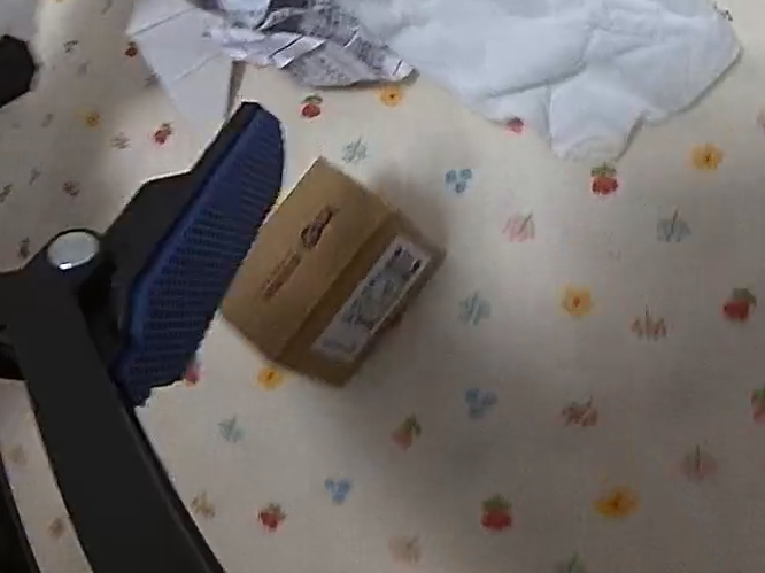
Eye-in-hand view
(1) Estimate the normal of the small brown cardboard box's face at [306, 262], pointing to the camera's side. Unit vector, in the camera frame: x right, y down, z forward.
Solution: (-0.39, -0.25, -0.89)
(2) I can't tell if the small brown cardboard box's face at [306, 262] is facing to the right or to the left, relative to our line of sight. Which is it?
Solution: to the left
